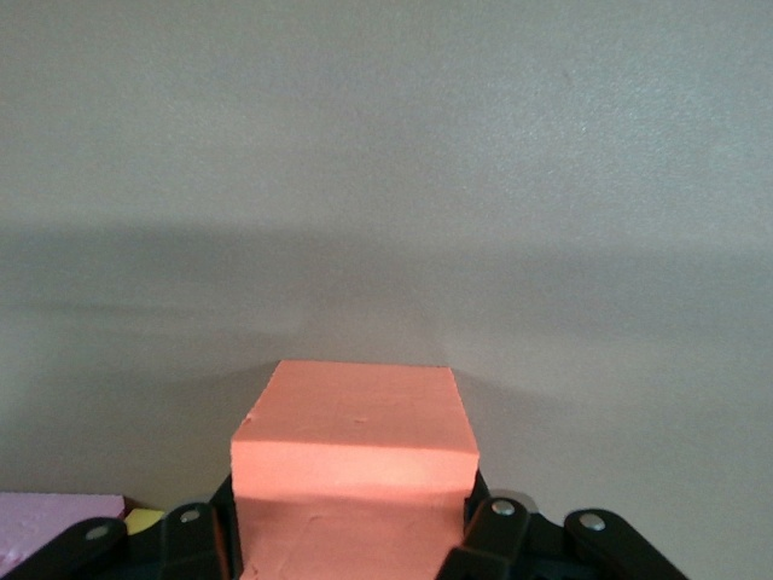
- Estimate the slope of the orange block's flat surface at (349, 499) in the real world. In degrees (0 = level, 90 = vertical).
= 4°
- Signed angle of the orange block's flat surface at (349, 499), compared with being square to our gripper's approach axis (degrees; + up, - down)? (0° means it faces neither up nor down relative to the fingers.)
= -1
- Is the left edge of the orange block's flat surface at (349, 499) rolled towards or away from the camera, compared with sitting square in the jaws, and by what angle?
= 0°
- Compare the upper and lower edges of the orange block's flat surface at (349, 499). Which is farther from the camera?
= The lower edge
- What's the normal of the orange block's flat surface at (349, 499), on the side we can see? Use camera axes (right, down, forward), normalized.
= [0.01, 0.12, -0.99]
